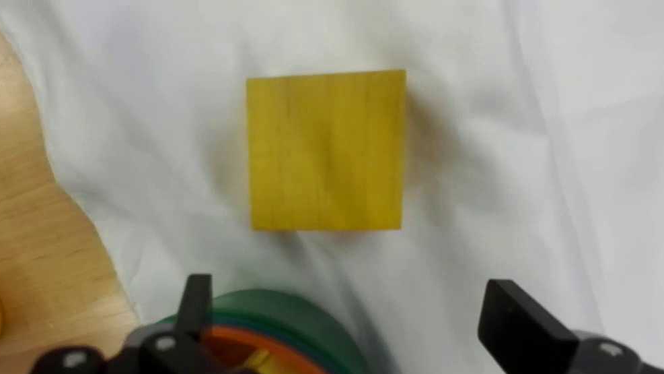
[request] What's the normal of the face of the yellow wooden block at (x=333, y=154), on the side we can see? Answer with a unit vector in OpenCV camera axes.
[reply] (-0.09, 0.15, -0.98)
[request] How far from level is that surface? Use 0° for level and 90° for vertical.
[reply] 2°
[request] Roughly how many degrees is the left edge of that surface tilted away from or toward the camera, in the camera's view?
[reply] Away from the camera by 5°
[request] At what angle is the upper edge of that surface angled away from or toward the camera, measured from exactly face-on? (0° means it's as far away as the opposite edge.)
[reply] Toward the camera by 5°
